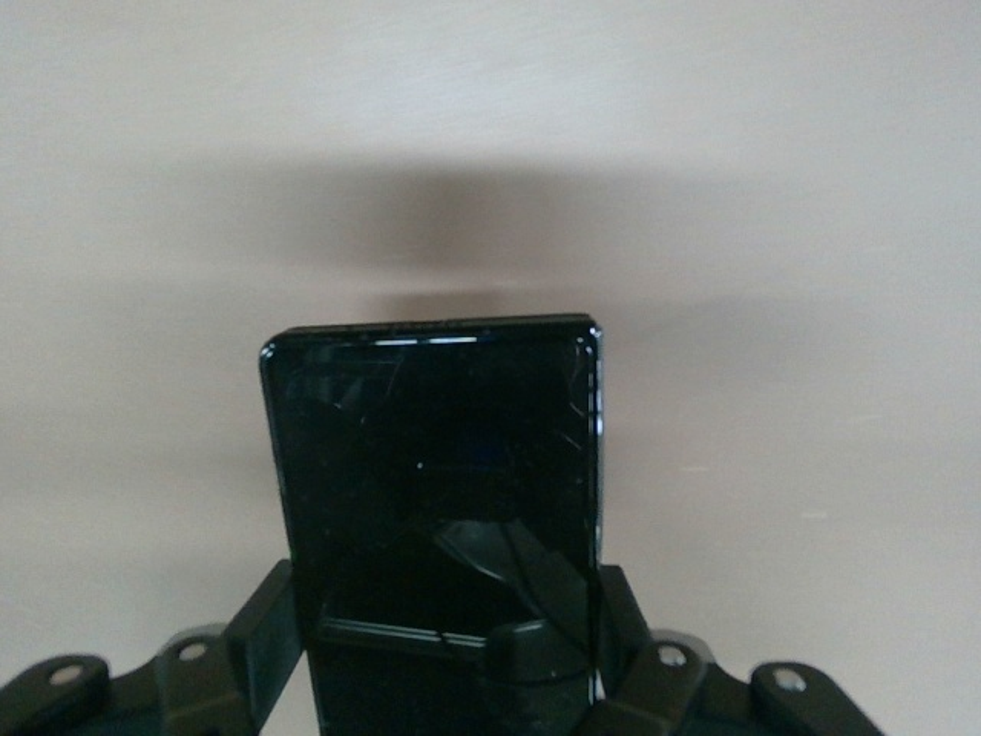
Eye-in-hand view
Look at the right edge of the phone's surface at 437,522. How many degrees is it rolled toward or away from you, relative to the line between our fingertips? 4° toward
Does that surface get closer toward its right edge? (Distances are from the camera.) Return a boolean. true
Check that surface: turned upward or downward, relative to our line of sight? down
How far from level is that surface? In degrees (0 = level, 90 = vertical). 8°
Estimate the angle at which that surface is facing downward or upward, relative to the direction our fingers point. 6° down
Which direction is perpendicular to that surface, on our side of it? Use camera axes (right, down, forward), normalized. x=-0.07, y=0.21, z=-0.97
